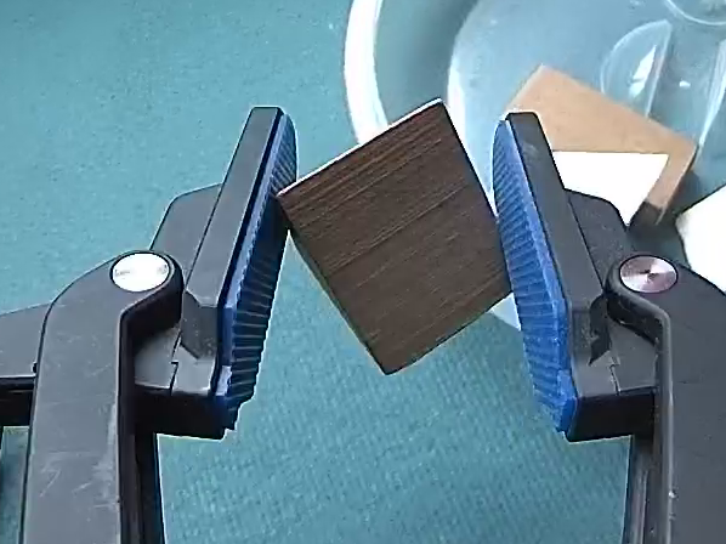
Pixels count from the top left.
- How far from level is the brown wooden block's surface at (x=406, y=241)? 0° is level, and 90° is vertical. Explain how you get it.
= Normal (right, down, forward): [0.30, 0.34, -0.89]
Up: [-0.10, -0.38, -0.92]
Result: 48 degrees
